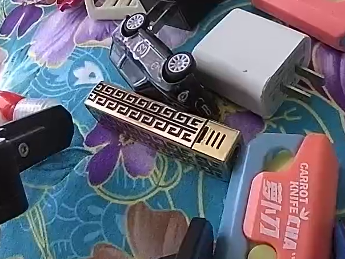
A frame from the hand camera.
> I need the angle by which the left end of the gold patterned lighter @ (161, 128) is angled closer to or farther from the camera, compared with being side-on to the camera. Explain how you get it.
Ends: left (87, 96); right (236, 160)
Axis, right to left (right, down, forward): x=-0.79, y=-0.33, z=0.51
Result: Farther from the camera by 35 degrees.
